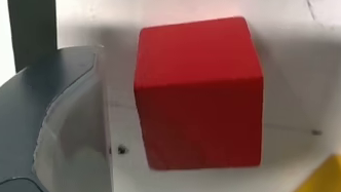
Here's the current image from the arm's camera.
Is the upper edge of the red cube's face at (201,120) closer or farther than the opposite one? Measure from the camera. closer
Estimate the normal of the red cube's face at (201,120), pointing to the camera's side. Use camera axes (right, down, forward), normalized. (-0.01, 0.57, -0.82)
